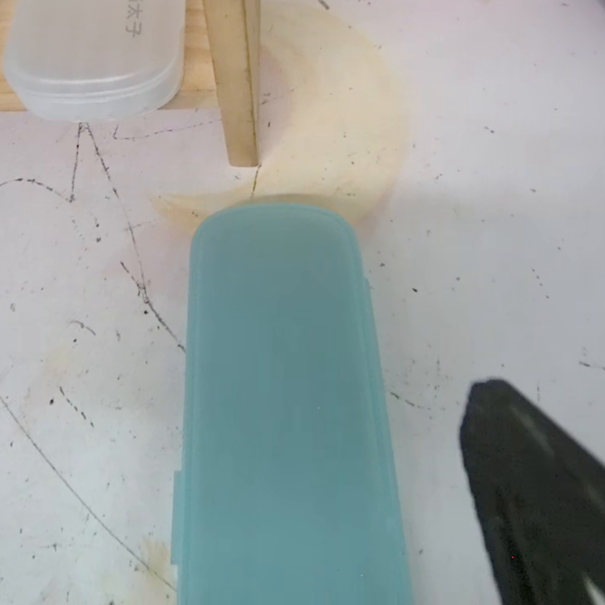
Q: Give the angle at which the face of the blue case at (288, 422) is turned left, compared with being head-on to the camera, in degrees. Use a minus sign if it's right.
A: 0
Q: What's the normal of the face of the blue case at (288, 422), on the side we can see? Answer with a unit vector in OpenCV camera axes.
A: (0.02, -0.30, -0.96)
